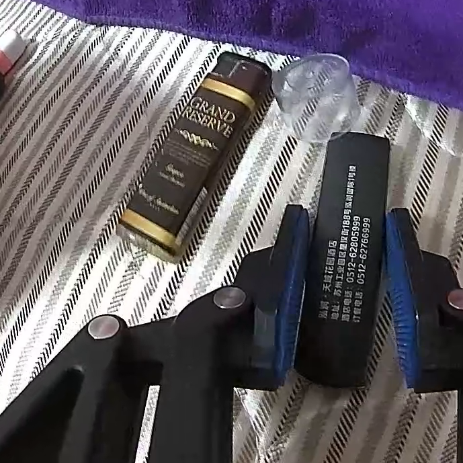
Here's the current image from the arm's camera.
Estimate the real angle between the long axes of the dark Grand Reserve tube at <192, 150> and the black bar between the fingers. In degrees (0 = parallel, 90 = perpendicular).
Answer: 13°
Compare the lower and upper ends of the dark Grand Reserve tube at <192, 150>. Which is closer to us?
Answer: lower
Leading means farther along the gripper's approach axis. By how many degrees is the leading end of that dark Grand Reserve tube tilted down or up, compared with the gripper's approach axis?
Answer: 41° up
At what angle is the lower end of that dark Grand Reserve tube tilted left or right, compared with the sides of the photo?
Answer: 31° left
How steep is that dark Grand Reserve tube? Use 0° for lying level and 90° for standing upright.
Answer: 1°
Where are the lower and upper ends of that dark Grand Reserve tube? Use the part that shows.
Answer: <138, 246> and <252, 56>
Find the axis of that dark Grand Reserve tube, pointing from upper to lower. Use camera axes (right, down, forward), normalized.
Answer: [-0.45, 0.88, -0.17]
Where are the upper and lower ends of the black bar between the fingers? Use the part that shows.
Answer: <363, 133> and <327, 387>
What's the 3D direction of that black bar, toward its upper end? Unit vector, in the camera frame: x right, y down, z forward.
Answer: [0.24, -0.94, 0.22]
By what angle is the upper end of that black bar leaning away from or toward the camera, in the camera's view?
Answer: 13° away
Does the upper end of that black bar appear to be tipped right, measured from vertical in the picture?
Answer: yep
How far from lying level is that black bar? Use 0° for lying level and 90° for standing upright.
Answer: 2°
